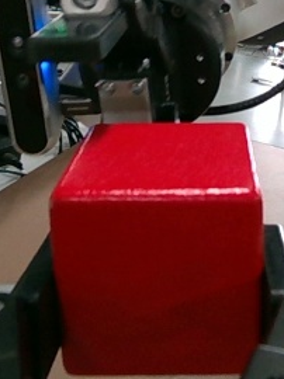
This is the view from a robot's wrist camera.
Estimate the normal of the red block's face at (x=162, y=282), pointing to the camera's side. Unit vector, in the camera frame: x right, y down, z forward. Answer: x=-0.12, y=0.41, z=-0.90
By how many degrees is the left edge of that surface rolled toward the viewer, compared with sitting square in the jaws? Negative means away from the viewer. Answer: -1
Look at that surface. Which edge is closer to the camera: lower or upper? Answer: the upper edge
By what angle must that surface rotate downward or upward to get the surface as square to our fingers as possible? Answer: turn it upward by 5°
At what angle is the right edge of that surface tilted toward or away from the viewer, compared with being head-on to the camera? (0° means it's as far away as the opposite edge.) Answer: toward the viewer by 5°
